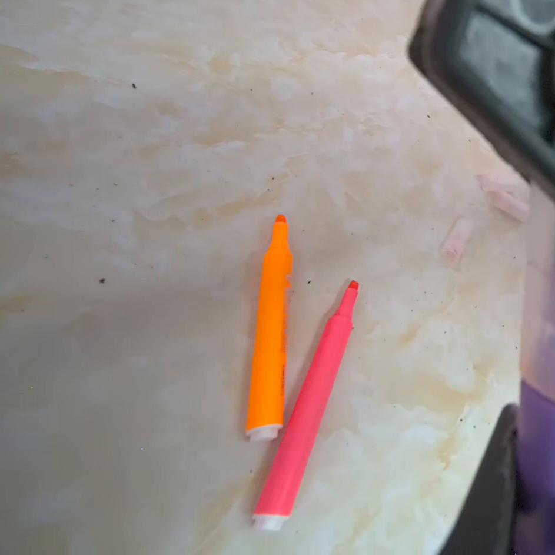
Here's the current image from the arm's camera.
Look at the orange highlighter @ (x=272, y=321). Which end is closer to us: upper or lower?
lower
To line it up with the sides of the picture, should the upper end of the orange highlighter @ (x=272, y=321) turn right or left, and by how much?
turn it 4° left
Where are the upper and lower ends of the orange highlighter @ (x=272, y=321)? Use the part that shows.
(x=280, y=215) and (x=263, y=441)
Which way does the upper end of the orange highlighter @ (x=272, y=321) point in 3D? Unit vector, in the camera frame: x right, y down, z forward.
(0.02, -0.91, 0.41)
